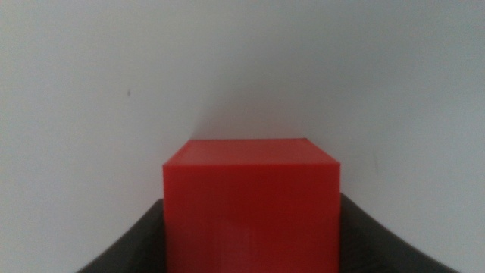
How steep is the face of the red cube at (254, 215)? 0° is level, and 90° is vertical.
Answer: 0°
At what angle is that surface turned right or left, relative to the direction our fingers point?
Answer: right by 3°
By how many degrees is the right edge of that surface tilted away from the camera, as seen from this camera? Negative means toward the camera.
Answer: 4
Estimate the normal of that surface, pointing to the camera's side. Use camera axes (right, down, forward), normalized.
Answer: x=0.04, y=0.06, z=-1.00
